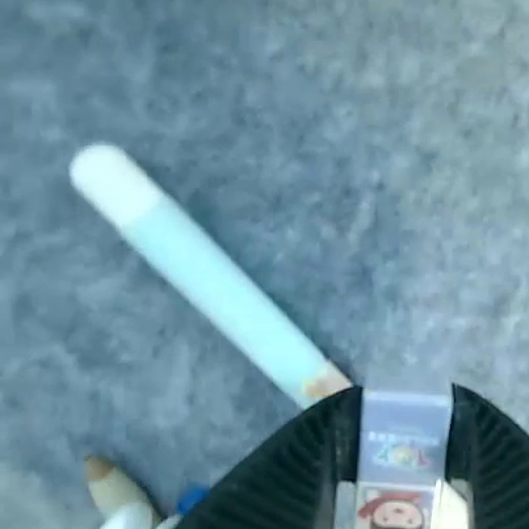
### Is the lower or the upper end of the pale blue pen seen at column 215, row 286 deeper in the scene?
Lower

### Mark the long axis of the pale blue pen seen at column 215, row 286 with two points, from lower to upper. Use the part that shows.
column 332, row 403 and column 80, row 150

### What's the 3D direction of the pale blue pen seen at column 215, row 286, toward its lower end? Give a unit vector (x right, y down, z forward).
[0.66, 0.73, 0.16]

